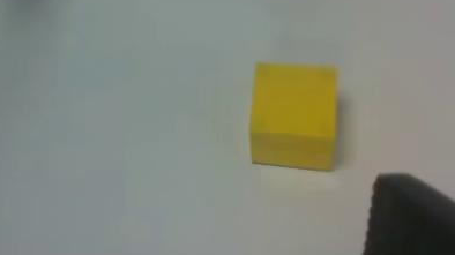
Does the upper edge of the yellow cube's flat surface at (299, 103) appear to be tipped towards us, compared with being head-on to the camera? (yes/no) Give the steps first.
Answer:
Normal (right, down, forward): x=-0.05, y=-0.47, z=-0.88
Result: No
